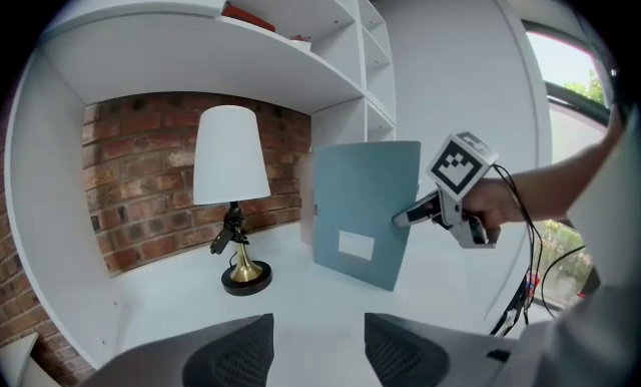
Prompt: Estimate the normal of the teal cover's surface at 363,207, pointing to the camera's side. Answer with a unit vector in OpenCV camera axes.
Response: x=-0.57, y=0.12, z=-0.81

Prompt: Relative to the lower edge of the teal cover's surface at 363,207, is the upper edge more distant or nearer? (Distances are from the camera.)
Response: nearer

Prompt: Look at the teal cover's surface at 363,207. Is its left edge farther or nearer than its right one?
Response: farther

